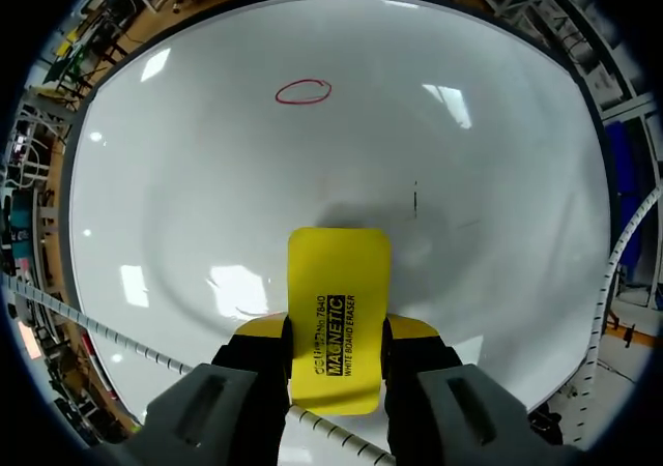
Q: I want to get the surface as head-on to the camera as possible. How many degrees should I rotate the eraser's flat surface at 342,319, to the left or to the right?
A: turn it to the left by 3°
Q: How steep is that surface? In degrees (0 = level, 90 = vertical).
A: 9°
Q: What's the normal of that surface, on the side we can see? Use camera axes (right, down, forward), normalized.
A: x=0.00, y=-0.12, z=-0.99
